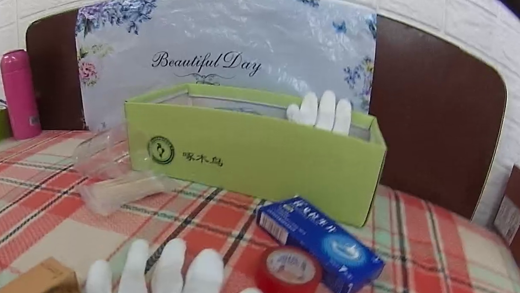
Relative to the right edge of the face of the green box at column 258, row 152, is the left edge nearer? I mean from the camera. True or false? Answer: False.
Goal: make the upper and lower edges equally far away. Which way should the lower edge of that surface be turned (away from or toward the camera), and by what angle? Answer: Turn it toward the camera by 20°.
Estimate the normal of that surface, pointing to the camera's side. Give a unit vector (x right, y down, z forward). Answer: x=-0.28, y=0.31, z=-0.91
